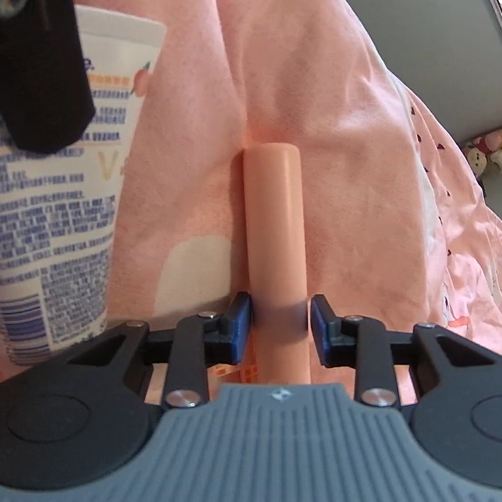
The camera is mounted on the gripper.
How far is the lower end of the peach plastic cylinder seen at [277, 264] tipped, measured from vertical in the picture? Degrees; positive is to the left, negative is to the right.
-2
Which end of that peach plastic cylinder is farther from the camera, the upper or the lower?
lower
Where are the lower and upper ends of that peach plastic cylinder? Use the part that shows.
[281, 385] and [273, 143]
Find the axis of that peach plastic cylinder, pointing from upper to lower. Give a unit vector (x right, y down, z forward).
x=0.04, y=0.99, z=0.16
